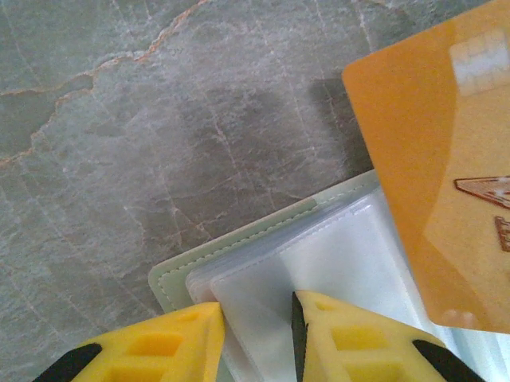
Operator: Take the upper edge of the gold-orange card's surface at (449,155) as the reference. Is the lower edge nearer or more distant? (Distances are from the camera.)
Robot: more distant
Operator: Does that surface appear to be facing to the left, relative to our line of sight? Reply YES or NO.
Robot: YES
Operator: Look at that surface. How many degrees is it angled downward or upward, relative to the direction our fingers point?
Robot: downward by 5 degrees
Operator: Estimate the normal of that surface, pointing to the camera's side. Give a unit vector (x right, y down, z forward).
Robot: [-0.61, 0.42, -0.68]
